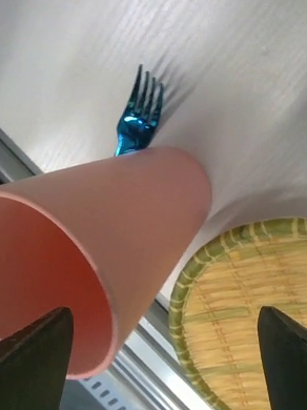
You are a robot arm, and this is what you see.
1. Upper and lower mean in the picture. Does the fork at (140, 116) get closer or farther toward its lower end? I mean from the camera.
farther
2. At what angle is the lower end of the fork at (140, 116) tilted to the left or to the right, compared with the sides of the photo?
left by 19 degrees
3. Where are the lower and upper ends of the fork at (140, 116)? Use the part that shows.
(125, 159) and (156, 72)
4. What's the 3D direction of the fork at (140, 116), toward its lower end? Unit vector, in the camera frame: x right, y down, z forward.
x=-0.34, y=0.80, z=0.49
